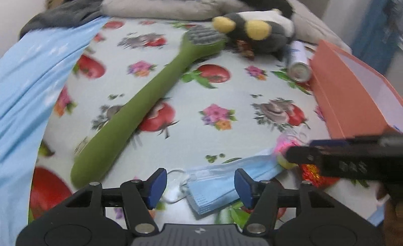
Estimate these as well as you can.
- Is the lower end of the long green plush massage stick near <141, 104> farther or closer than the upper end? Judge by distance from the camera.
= Closer
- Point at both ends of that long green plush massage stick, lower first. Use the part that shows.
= <77, 188> and <216, 28>
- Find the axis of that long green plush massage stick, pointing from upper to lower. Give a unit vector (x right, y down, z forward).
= x=-0.32, y=0.66, z=-0.68
